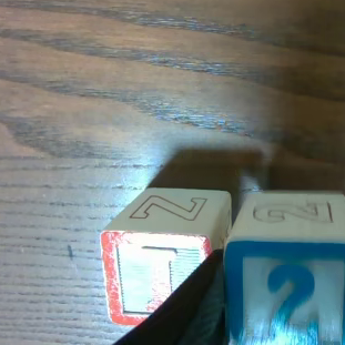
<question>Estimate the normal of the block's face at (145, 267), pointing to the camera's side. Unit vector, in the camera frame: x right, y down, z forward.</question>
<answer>(-0.32, 0.31, -0.90)</answer>
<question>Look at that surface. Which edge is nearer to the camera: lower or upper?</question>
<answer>the upper edge</answer>
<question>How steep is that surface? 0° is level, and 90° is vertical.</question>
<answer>1 degree</answer>
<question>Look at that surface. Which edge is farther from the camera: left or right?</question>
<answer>the left edge</answer>
